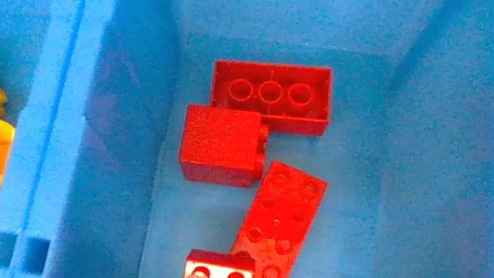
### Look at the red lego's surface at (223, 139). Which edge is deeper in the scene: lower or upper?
upper

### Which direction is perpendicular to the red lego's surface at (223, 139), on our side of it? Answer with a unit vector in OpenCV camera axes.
(0.02, -0.35, -0.94)

